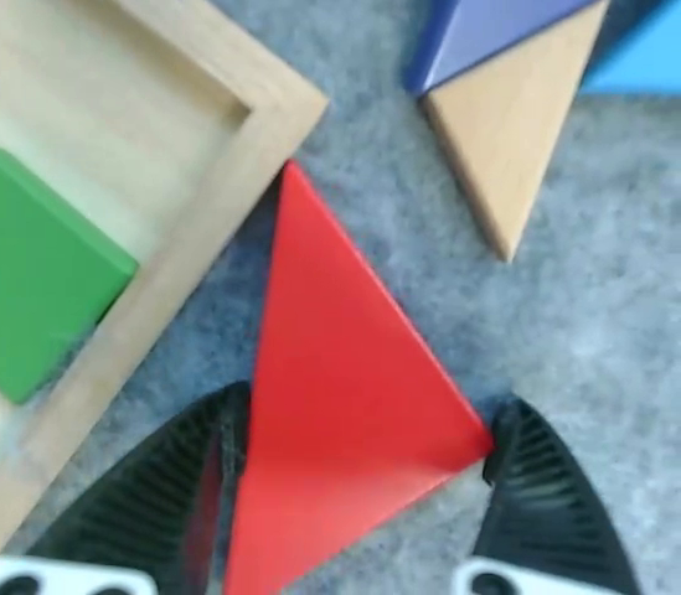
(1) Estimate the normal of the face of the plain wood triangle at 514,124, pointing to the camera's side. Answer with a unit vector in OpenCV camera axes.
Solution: [0.03, 0.16, -0.99]
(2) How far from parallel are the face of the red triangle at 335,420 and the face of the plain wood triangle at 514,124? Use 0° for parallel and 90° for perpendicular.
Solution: 4 deg.
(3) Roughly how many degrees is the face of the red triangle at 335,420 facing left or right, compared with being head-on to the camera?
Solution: Left by 2 deg.
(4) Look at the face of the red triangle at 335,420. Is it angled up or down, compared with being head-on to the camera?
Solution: Down.
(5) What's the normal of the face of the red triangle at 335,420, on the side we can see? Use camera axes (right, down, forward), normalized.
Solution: [-0.02, 0.20, -0.98]
